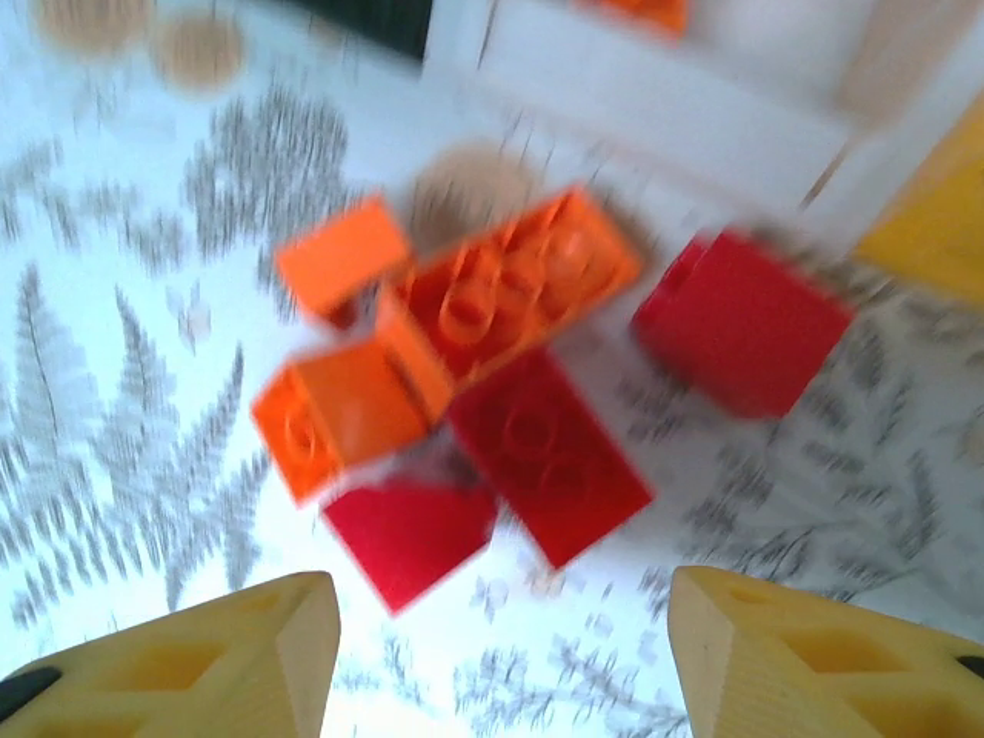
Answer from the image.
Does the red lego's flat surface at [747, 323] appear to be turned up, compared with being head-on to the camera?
yep
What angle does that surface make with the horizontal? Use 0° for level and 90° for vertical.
1 degree
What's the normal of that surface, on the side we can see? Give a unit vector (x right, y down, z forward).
[-0.04, -0.13, -0.99]
